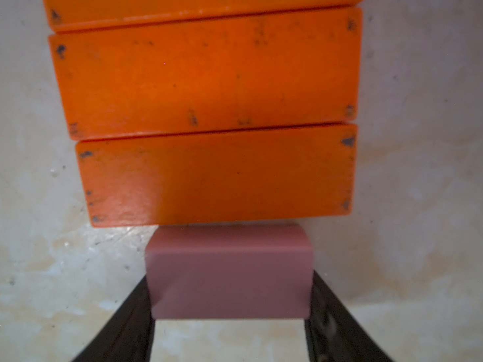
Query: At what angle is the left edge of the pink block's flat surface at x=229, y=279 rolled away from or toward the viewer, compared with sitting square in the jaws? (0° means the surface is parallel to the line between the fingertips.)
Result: 2 degrees away.
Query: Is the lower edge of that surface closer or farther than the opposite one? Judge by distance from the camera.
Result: Farther.
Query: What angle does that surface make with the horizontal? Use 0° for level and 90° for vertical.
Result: 3 degrees.
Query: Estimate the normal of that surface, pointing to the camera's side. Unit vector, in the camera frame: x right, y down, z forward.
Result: x=0.05, y=0.27, z=-0.96
